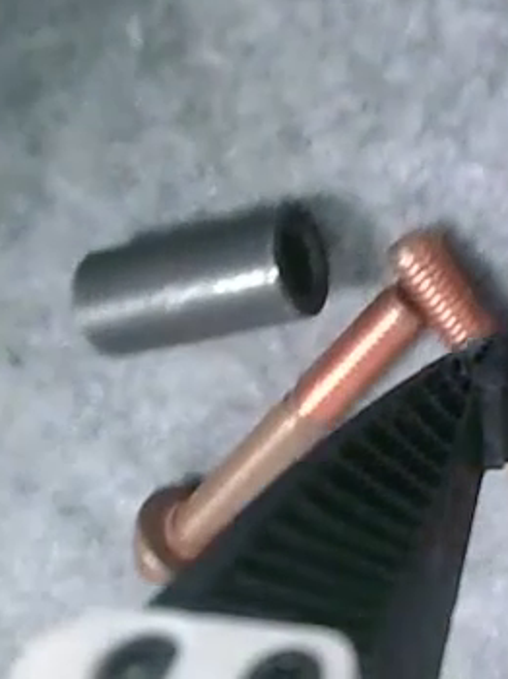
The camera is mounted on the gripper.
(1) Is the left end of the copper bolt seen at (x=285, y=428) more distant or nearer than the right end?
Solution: more distant
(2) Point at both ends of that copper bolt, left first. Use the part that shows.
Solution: (x=139, y=570) and (x=412, y=305)
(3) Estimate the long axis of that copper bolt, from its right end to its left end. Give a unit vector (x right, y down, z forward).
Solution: (-0.54, 0.60, 0.60)
